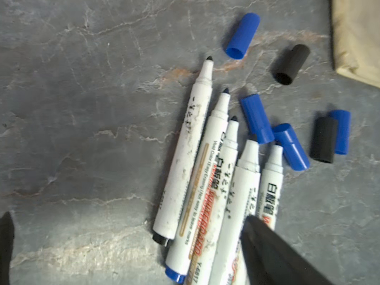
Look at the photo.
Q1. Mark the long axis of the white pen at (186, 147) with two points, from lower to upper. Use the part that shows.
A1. (161, 244) and (210, 56)

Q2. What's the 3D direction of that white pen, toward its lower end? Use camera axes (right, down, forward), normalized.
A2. [-0.28, 0.95, -0.12]

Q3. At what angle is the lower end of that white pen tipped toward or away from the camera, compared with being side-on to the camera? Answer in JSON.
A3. {"direction": "toward", "degrees": 6}

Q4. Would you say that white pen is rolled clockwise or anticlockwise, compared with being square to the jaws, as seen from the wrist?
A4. clockwise

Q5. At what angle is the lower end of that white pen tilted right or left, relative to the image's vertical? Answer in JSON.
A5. {"direction": "left", "degrees": 15}

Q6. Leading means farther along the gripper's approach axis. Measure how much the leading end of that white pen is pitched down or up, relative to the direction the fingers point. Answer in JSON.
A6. {"direction": "up", "degrees": 52}

